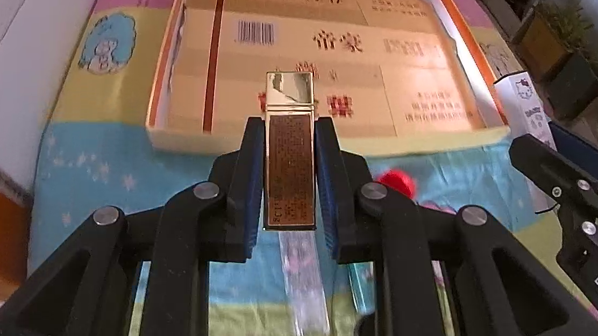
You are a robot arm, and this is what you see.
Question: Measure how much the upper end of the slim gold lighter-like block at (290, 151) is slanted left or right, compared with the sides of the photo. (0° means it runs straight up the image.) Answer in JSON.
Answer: {"direction": "none", "degrees": 0}

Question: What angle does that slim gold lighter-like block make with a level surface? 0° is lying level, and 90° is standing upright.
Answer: 13 degrees

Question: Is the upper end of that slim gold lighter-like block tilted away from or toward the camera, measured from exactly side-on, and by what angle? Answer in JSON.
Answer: {"direction": "away", "degrees": 13}

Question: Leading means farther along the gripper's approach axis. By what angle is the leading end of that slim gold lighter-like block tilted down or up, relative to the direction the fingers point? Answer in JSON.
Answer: {"direction": "up", "degrees": 43}

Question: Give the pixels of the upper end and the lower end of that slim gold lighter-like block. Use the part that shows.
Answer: (291, 71) and (290, 231)

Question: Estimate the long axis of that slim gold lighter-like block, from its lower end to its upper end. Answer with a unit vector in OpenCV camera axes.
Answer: (0.00, -0.99, 0.17)

